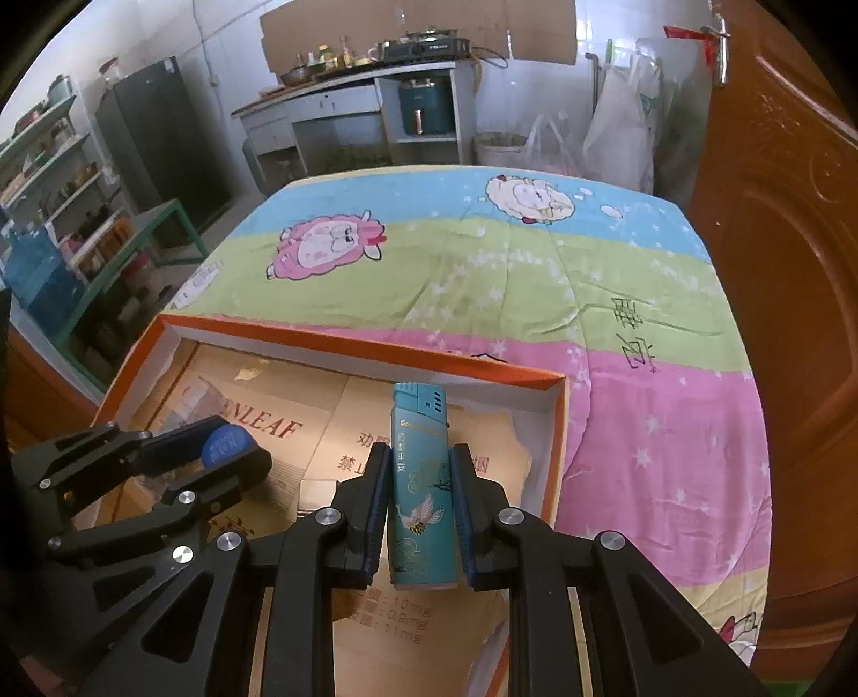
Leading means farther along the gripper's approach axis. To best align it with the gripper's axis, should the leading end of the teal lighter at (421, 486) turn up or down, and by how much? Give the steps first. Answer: Ends: upper (417, 382); lower (426, 589)
Axis, lower to upper (right, down, forward): [-0.05, -0.77, 0.63]
Fingers: [-0.02, -0.20, 0.98]
Result: turn it 39 degrees down
